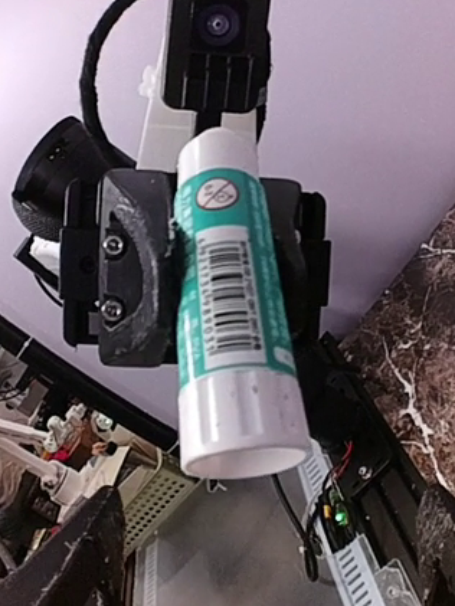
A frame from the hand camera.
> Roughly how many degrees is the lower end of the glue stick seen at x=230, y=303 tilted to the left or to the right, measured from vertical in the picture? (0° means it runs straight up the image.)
6 degrees right
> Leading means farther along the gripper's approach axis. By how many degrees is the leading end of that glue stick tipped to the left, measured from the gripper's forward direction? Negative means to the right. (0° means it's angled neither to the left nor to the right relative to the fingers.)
8
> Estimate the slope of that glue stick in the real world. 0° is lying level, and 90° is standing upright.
24 degrees
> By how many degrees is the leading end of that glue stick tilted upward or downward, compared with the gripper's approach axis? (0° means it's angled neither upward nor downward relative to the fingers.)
29 degrees up
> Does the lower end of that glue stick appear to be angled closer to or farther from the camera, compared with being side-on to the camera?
closer
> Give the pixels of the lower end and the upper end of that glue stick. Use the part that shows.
x=249, y=477 and x=213, y=128
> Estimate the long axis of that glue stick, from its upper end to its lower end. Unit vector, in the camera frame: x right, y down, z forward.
x=0.08, y=0.85, z=-0.52
